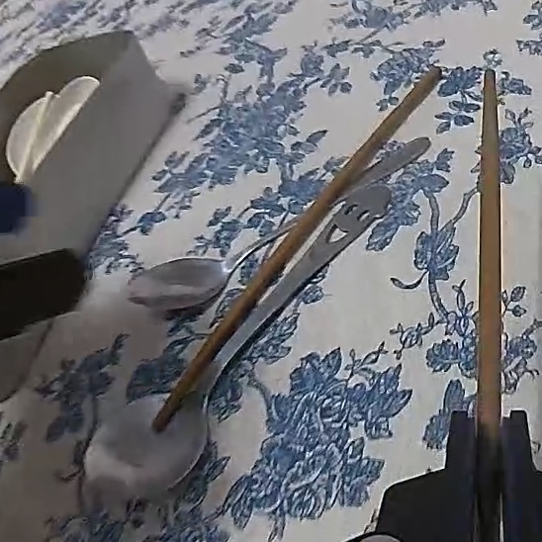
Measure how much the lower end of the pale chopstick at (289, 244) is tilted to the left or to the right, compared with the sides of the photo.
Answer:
To the left by 39 degrees
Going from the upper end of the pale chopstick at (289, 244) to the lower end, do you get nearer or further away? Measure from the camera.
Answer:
Nearer
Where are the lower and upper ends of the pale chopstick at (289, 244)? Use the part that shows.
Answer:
(153, 429) and (440, 69)
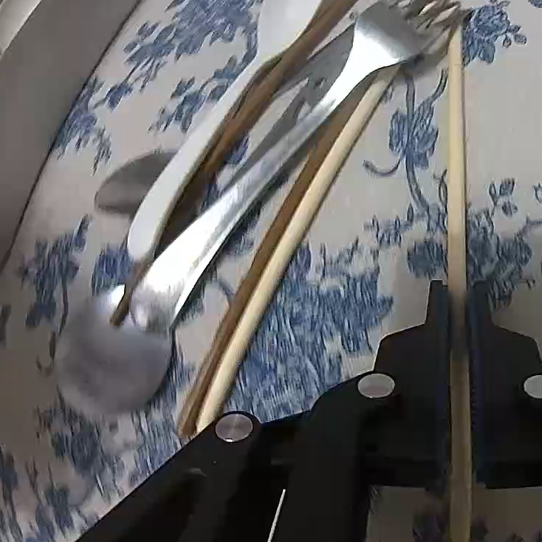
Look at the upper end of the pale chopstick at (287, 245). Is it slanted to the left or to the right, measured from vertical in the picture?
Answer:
To the right
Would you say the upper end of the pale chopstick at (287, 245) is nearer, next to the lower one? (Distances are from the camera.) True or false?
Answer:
False
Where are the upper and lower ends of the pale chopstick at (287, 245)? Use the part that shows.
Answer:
(392, 65) and (200, 432)
